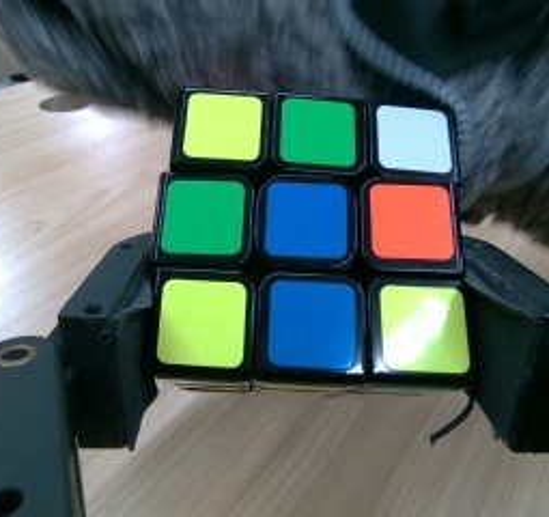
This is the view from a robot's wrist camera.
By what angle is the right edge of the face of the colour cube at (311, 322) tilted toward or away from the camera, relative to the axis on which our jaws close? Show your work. Normal (right, down, forward): [0.03, -0.24, -0.97]
Line between the fingertips: [1.00, 0.00, 0.05]
Result: Toward by 1°
